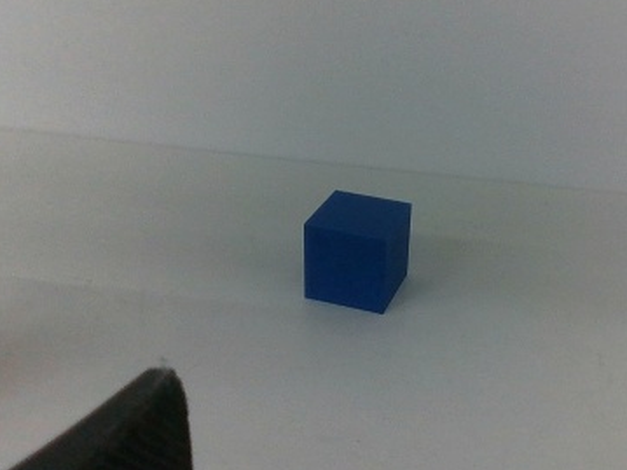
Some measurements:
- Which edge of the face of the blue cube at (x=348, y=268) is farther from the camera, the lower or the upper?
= The lower edge
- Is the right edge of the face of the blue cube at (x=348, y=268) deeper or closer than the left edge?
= Closer
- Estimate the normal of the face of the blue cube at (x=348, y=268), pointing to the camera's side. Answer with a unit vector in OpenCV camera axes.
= (-0.35, 0.47, -0.81)
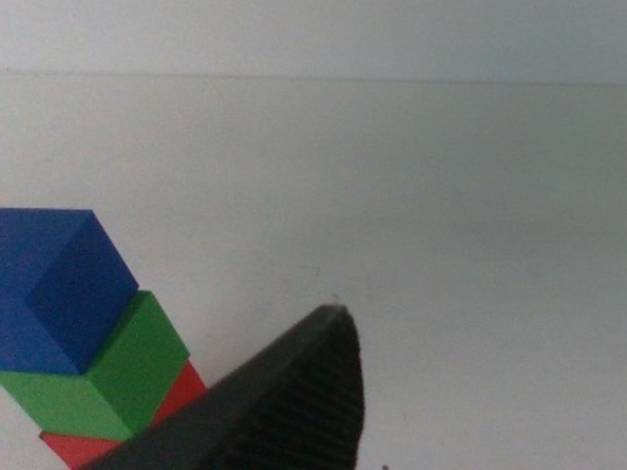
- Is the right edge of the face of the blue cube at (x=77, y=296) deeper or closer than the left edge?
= Deeper
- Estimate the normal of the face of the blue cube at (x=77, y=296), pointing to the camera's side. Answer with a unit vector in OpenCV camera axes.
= (0.88, 0.07, -0.48)
